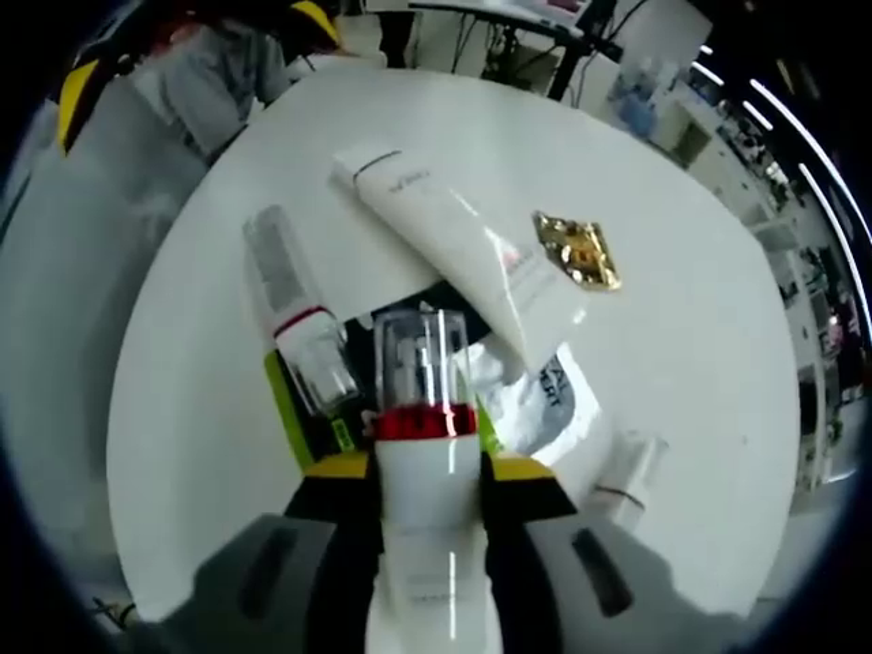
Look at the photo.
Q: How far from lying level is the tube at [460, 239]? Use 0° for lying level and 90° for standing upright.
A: 2 degrees
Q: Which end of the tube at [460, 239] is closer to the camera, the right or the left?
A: right
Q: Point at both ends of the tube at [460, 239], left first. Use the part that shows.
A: [345, 145] and [566, 345]
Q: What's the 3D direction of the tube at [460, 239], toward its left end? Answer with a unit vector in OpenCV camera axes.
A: x=-0.69, y=-0.72, z=0.13
